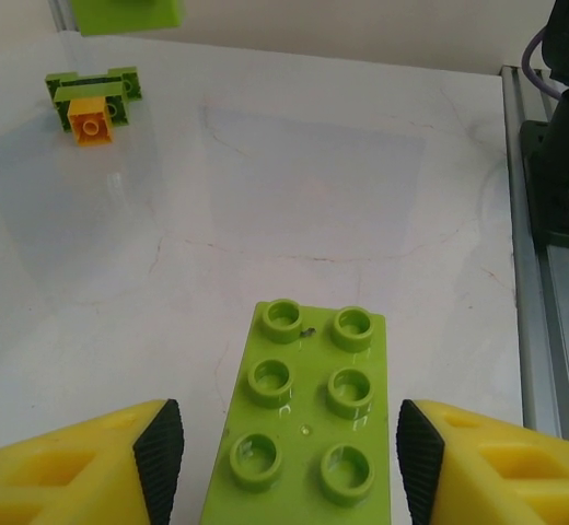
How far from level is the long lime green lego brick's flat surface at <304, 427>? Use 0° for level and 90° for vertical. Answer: 2 deg.
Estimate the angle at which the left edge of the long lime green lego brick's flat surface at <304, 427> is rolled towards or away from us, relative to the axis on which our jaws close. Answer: 0 deg.
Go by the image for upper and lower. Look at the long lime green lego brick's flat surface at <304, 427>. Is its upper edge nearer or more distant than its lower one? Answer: More distant.
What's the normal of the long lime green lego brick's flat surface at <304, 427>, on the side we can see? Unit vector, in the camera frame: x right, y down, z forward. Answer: [-0.01, -0.73, -0.69]
